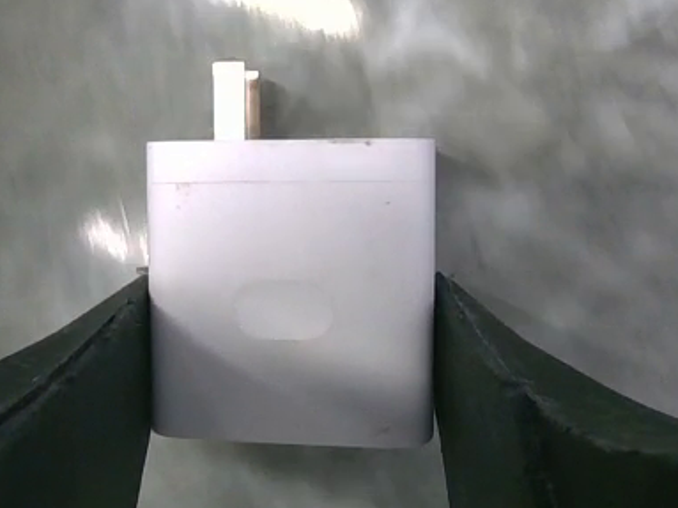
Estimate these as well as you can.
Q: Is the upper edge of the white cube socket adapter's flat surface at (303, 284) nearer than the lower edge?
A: Yes.
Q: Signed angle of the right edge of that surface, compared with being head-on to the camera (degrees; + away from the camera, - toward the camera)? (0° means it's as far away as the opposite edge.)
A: -6
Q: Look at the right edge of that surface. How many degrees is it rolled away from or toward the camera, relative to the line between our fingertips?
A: 4° toward the camera.
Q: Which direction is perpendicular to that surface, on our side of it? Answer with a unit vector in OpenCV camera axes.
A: x=-0.05, y=0.13, z=-0.99
